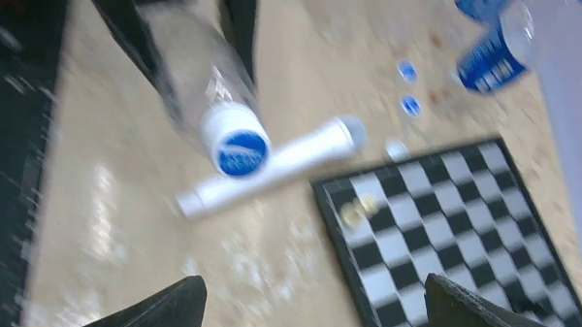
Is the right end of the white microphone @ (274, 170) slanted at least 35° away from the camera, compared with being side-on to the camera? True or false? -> false
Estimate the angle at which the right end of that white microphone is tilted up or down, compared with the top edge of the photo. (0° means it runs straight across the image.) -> 26° up
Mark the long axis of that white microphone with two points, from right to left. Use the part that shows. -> (364, 127) and (183, 214)
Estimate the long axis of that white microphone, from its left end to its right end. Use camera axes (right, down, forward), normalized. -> x=0.85, y=-0.40, z=0.34
